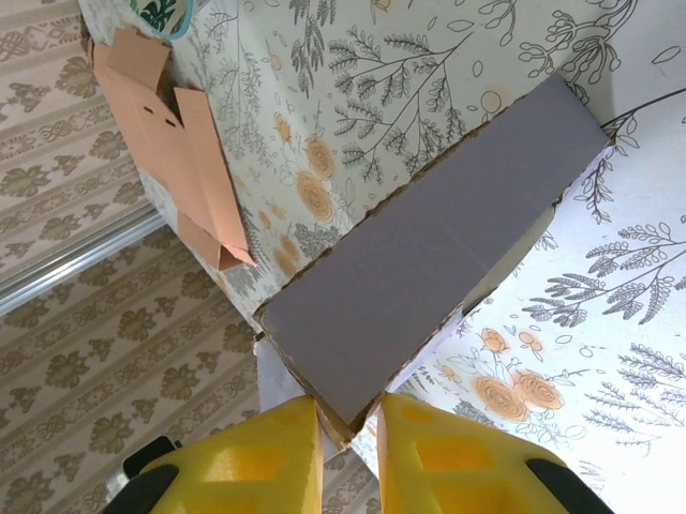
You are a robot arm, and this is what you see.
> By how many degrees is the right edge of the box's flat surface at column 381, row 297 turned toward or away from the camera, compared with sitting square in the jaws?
12° away.
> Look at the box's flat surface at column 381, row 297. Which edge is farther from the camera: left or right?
Right.
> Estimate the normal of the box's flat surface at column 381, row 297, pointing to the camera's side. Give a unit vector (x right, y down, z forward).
[0.20, -0.31, -0.93]
